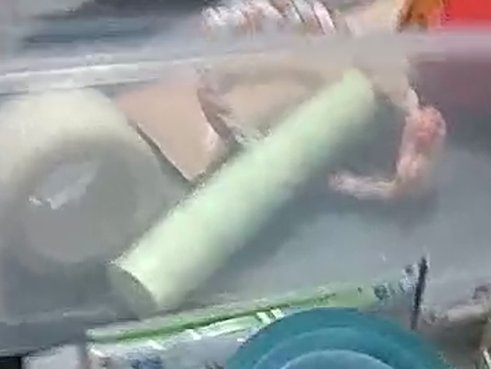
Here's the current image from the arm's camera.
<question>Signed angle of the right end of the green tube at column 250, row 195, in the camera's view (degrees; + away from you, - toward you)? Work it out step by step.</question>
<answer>Ends: right column 376, row 85; left column 125, row 306
Axis, left to right (right, down, forward): x=0.68, y=-0.61, z=-0.40
Result: -25</answer>
